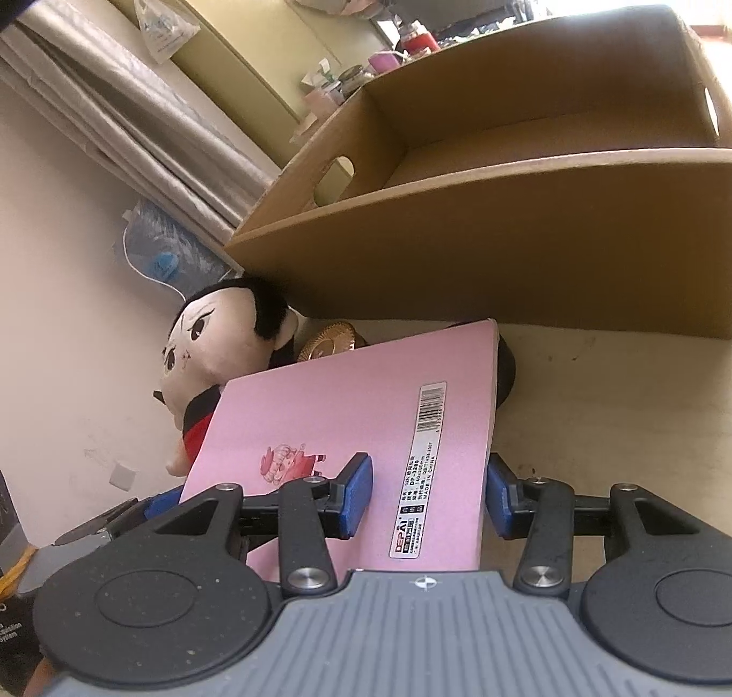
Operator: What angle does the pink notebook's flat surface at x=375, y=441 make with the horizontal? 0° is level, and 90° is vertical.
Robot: 8°
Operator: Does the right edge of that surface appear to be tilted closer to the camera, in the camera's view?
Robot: yes
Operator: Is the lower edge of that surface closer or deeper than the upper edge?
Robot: closer
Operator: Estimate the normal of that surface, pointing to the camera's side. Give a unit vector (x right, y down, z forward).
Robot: [-0.53, -0.60, -0.61]
